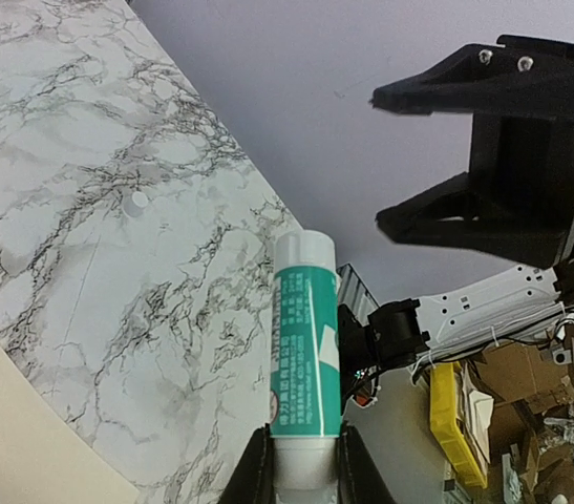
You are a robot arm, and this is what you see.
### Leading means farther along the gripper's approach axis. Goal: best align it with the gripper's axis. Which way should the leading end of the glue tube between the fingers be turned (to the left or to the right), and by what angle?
0°

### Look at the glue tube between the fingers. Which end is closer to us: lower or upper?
lower

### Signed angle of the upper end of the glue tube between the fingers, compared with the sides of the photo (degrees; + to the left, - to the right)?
1

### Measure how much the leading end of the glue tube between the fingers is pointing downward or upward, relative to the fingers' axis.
up by 36°

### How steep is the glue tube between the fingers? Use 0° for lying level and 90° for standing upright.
6°

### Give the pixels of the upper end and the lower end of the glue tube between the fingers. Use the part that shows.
<302, 231> and <305, 501>

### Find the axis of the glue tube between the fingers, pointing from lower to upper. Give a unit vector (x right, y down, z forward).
(0.01, -0.86, 0.51)

